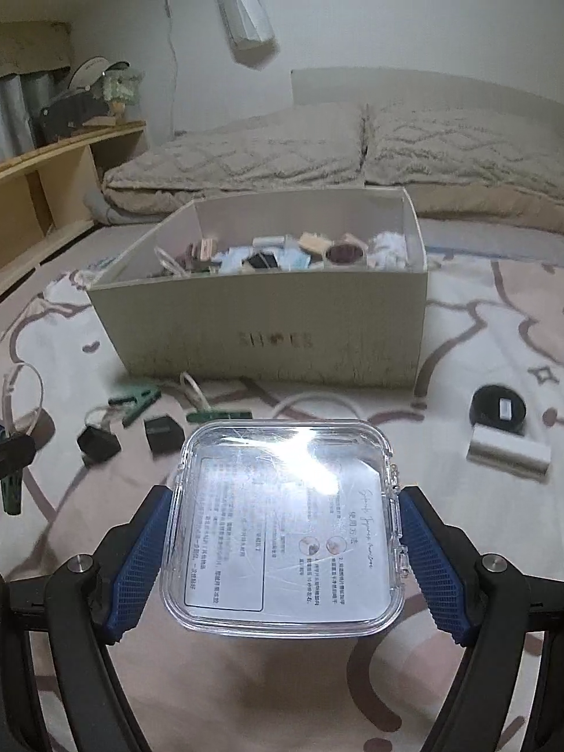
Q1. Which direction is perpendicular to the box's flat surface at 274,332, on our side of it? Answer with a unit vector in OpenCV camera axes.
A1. x=-0.21, y=0.68, z=-0.70

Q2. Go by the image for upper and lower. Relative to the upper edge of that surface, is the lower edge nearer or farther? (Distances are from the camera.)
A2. Farther.

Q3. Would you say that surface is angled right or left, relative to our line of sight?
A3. Left.

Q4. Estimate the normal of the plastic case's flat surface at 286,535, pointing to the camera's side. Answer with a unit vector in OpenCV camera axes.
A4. x=-0.05, y=-0.61, z=-0.79

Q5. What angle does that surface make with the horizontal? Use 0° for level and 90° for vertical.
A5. 13°.

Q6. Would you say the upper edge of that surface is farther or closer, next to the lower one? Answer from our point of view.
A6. Farther.

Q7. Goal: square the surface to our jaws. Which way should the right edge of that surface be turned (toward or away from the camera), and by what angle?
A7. Turn it 2° away from the camera.

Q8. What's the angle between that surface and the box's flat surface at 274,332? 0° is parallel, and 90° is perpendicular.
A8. 82°.

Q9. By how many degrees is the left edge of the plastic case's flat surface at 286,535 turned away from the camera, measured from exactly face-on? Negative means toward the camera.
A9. 2

